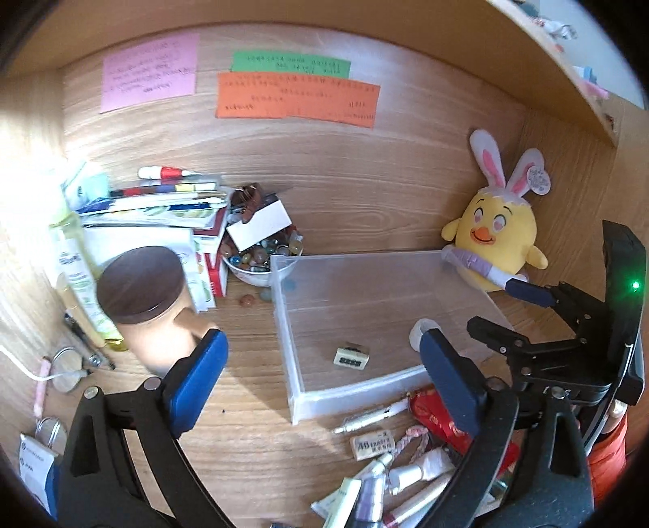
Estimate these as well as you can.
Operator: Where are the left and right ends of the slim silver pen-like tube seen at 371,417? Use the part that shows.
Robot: 332,431 and 410,401
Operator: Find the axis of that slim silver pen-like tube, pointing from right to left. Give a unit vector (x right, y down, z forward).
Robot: x=-0.94, y=0.12, z=-0.33
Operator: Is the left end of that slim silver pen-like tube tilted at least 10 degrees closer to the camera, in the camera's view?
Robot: yes
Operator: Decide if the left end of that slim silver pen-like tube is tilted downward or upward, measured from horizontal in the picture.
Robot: downward
